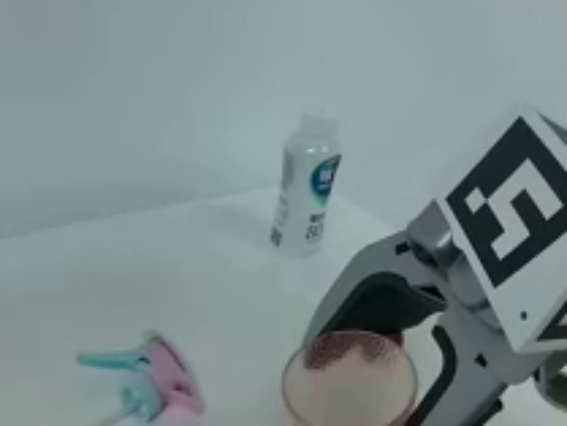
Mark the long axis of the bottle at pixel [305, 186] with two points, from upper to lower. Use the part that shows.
[320, 115] and [291, 255]
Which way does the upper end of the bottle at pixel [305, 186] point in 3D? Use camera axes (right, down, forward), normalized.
x=0.17, y=-0.92, z=-0.36
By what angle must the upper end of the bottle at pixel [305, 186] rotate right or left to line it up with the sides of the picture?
Turn it 12 degrees left.
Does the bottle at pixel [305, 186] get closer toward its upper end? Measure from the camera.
Yes.
